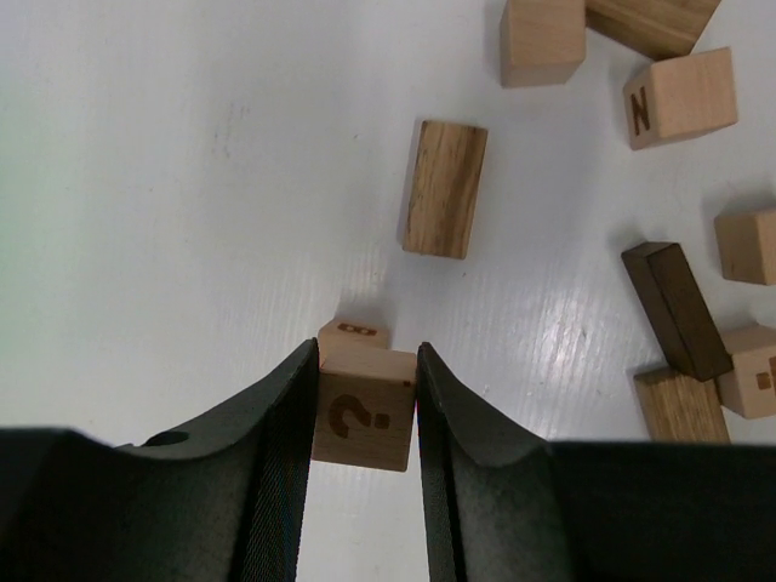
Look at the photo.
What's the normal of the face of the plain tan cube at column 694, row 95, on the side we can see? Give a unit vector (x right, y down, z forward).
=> (-0.11, 0.11, -0.99)
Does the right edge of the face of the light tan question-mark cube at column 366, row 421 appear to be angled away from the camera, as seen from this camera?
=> No.
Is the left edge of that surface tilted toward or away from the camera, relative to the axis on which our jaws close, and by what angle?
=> Away from the camera by 6°.
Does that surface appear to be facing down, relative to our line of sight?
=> Yes.
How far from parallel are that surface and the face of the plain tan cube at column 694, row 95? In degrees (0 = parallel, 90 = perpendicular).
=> 1°.
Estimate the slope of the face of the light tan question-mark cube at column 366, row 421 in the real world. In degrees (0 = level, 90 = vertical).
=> 0°.
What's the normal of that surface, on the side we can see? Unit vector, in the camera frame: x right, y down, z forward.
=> (-0.11, 0.12, -0.99)
